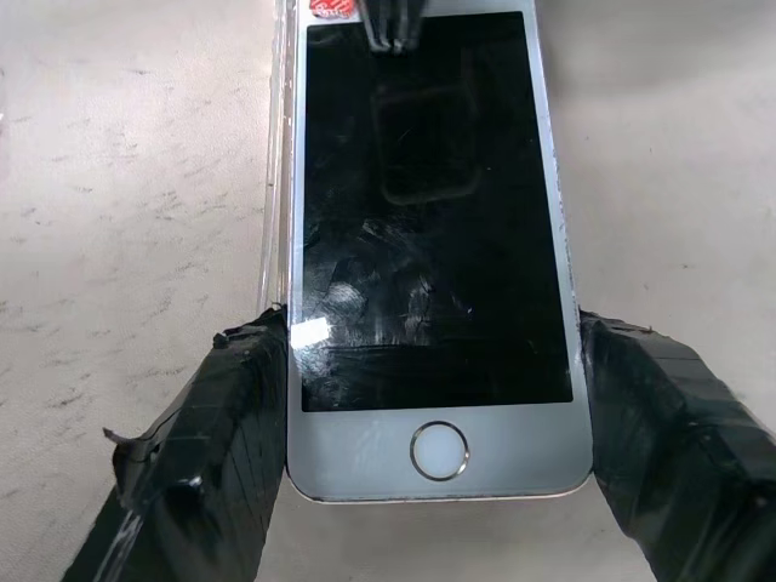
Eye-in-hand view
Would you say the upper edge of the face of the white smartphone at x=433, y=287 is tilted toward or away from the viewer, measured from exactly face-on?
away from the viewer
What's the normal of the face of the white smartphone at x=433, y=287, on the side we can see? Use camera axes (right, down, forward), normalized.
[-0.05, -0.25, -0.97]
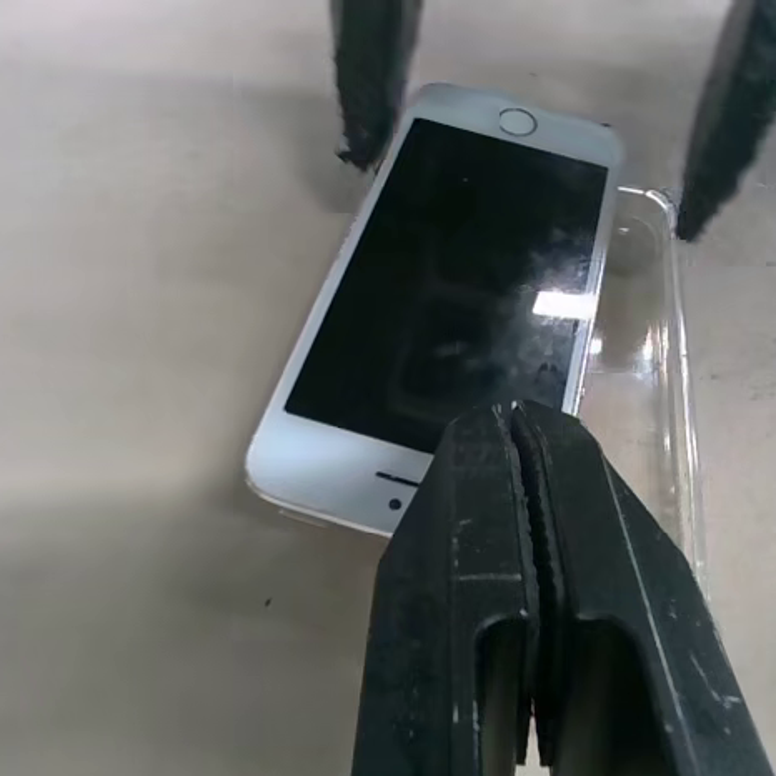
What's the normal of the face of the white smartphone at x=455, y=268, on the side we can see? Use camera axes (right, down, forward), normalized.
[0.05, -0.50, -0.86]
